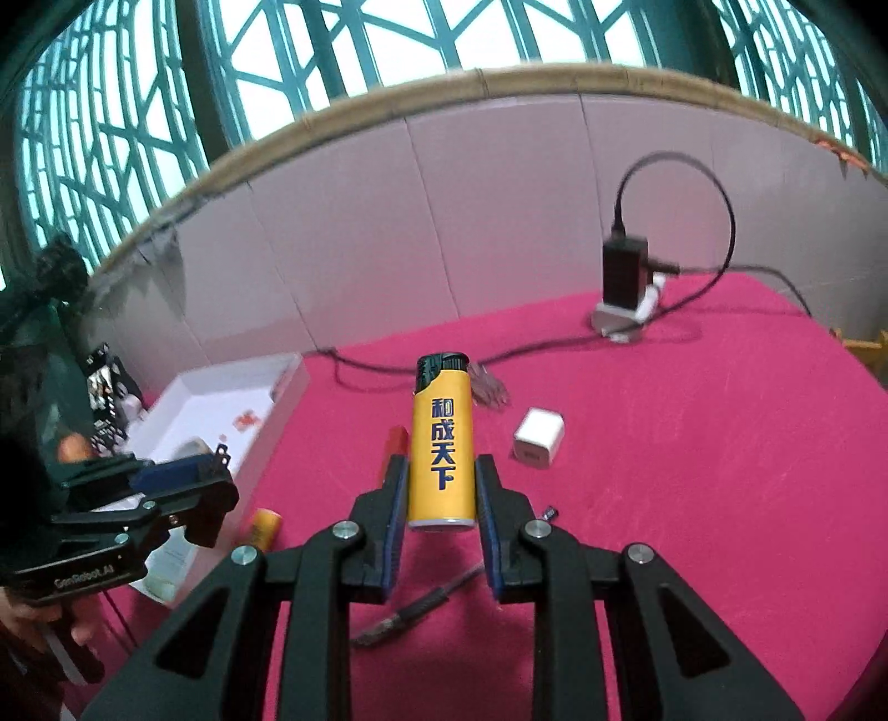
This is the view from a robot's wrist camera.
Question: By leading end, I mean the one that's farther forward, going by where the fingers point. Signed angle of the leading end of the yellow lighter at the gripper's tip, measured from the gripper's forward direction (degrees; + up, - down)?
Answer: 33

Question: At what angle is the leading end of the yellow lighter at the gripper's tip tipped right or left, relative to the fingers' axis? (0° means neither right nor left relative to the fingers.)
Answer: 1° right.

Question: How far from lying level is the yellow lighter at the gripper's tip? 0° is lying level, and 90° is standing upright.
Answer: 10°.

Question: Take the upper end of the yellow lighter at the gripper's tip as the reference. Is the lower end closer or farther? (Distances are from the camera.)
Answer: Closer.

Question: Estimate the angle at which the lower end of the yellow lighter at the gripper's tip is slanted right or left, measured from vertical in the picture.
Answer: 1° left.

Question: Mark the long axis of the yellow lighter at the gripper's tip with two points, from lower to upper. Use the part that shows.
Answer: (x=440, y=531) and (x=443, y=351)

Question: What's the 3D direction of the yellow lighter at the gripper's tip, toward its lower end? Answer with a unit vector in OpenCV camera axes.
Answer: x=-0.01, y=0.71, z=-0.70

